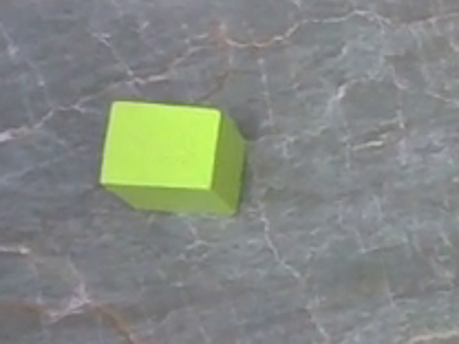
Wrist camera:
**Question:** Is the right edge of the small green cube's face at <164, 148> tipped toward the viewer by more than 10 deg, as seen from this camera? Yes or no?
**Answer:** yes

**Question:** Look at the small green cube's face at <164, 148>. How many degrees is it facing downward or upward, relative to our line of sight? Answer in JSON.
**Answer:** {"direction": "up", "degrees": 18}

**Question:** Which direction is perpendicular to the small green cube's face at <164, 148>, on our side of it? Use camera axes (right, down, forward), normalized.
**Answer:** [-0.28, -0.27, -0.92]

